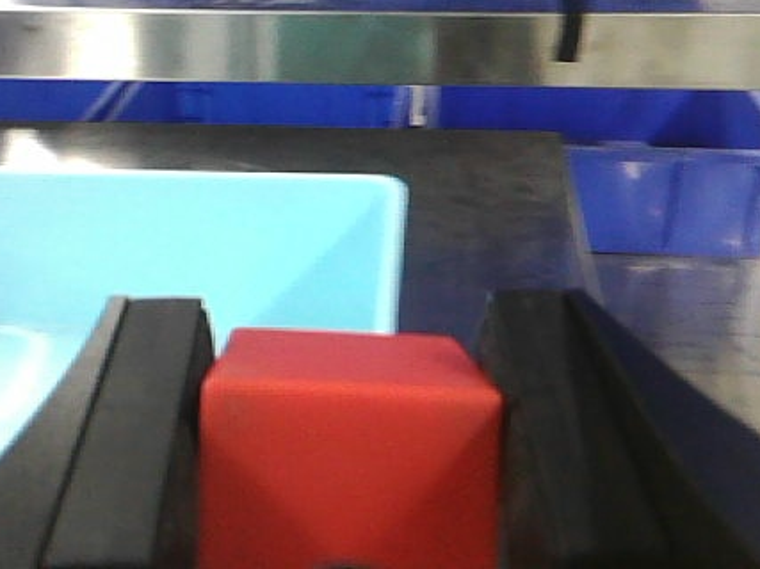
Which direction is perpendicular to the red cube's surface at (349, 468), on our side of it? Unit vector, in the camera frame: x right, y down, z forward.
x=0.07, y=0.39, z=-0.92

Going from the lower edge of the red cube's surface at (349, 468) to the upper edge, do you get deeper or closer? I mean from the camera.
Closer

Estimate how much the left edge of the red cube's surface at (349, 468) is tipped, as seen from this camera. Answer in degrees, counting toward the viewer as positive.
3

